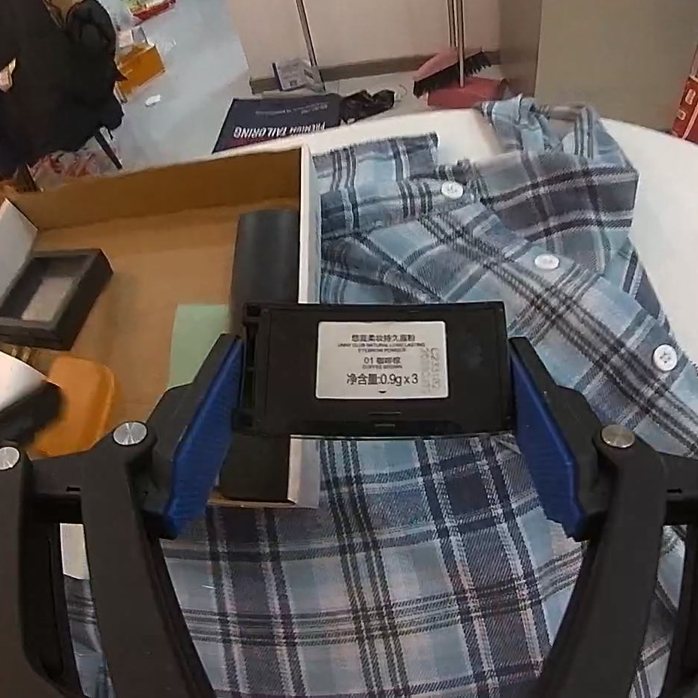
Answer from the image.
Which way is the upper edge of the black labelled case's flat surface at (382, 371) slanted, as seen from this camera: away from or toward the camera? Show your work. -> Normal (right, down, forward): [-0.08, -0.23, -0.97]
Result: away
